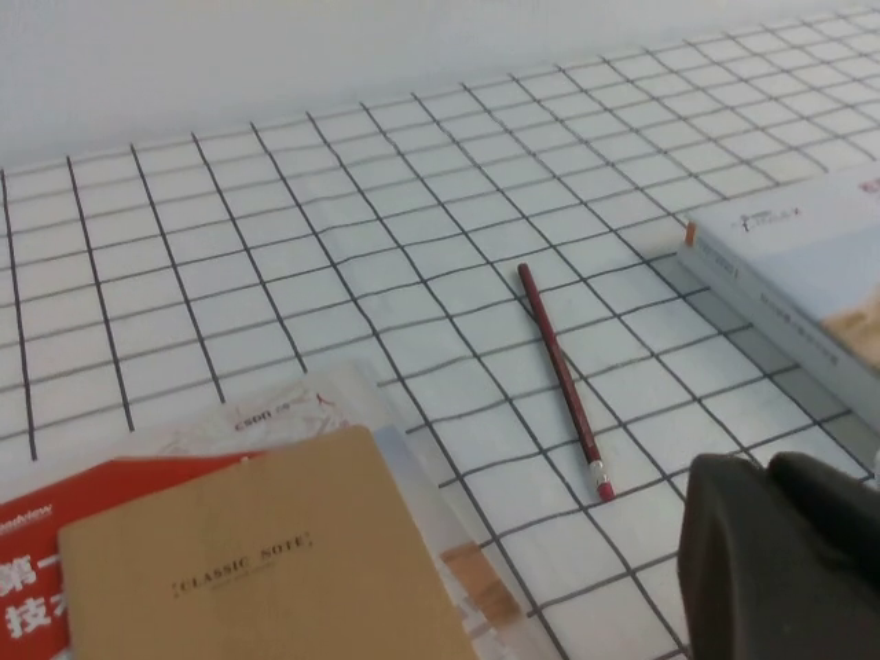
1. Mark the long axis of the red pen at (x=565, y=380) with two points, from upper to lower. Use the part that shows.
(x=522, y=263) and (x=609, y=500)
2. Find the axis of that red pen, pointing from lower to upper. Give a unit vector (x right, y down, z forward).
[-0.15, -0.66, 0.74]
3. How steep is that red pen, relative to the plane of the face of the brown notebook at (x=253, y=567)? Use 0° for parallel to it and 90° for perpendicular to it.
1 degree
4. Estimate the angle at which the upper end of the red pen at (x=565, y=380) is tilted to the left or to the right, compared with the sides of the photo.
Left by 20 degrees
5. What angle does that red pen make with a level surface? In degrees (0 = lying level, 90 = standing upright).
0 degrees
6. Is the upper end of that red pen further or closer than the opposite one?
Further
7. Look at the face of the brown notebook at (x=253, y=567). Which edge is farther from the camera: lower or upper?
Upper
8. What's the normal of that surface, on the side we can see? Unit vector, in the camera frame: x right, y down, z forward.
[-0.05, -0.74, -0.68]
